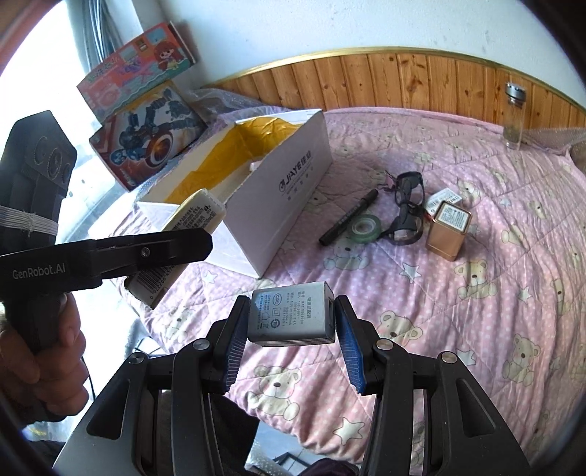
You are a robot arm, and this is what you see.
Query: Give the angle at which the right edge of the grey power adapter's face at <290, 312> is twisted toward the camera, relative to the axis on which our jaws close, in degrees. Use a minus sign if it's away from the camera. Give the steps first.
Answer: Normal (right, down, forward): x=-0.28, y=-0.59, z=-0.75
Line between the fingertips: x=1.00, y=0.00, z=0.01
Result: 17
